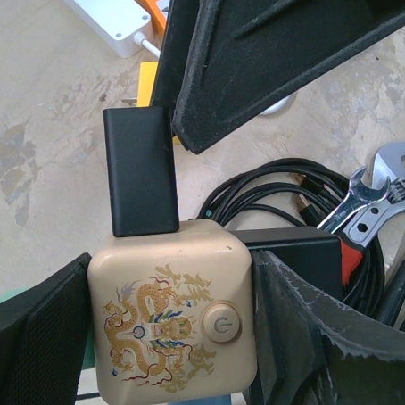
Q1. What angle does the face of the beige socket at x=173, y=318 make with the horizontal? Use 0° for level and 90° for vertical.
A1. 26 degrees

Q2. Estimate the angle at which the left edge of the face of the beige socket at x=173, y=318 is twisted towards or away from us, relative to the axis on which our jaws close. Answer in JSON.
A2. {"direction": "towards", "degrees": 5}

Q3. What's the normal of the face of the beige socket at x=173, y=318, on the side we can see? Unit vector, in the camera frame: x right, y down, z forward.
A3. (0.10, 0.07, -0.99)

